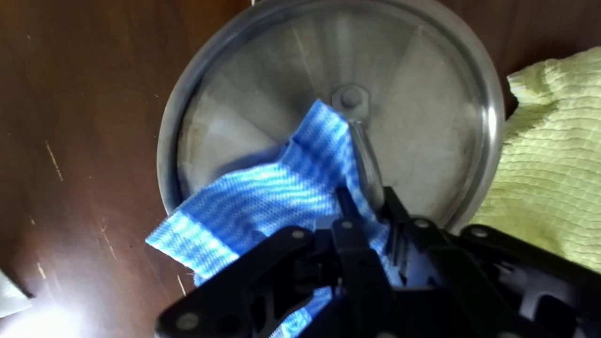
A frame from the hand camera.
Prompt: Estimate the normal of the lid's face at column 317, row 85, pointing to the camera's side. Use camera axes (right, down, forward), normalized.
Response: x=0.08, y=0.34, z=-0.94

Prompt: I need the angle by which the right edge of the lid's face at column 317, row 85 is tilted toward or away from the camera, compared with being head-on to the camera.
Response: 7° away from the camera

